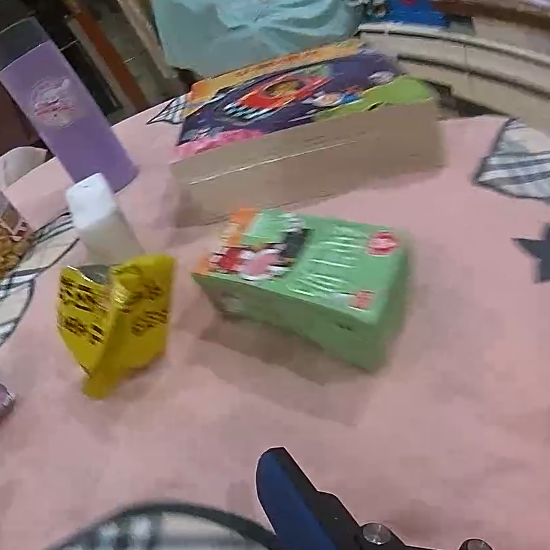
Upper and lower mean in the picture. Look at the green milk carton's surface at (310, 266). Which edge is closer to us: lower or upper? the lower edge
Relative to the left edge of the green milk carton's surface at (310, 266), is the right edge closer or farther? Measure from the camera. closer
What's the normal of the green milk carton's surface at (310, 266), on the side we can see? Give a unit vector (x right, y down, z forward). [-0.25, -0.70, -0.67]
